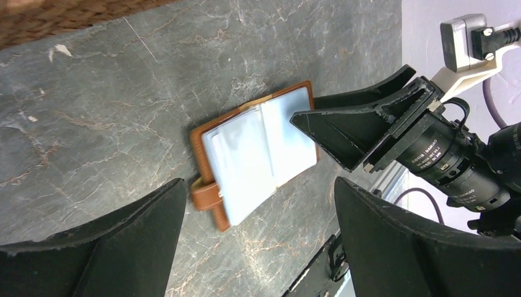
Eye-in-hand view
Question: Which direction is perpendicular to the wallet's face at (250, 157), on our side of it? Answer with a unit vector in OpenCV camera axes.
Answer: (0.70, 0.14, -0.70)

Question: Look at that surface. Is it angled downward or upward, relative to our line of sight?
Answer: Down.

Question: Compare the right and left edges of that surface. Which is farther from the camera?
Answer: Right.

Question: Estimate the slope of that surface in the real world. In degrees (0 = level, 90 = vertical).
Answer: 2°.

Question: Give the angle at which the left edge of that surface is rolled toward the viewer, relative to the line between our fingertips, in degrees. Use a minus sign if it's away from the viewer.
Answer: 45

